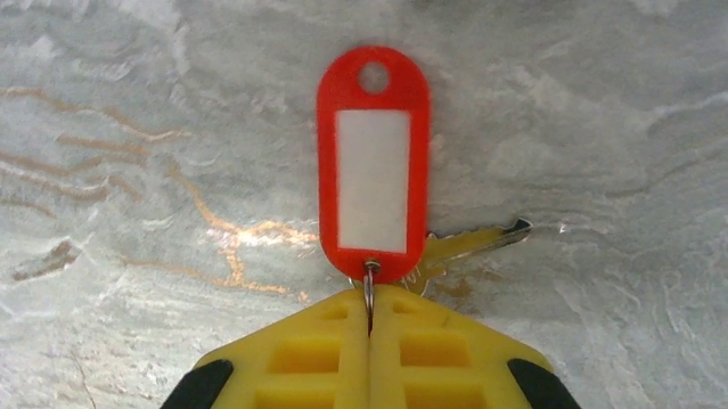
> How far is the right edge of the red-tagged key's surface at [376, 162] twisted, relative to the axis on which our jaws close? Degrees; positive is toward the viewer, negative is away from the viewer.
9
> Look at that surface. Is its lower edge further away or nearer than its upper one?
further away
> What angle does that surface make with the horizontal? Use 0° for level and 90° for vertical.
4 degrees
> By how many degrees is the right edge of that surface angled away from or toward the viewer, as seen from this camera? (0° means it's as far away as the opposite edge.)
7 degrees toward
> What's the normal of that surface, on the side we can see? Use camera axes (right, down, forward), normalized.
x=-0.15, y=0.36, z=-0.92
